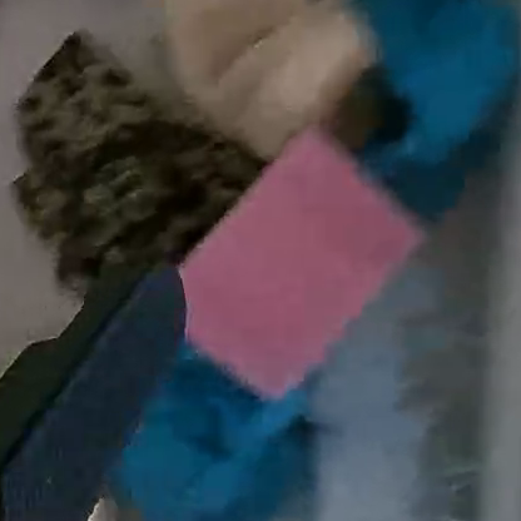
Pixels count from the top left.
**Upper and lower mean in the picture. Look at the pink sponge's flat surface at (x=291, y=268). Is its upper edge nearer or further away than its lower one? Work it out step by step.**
Normal (right, down, forward): x=0.01, y=0.15, z=-0.99
Result: Nearer.

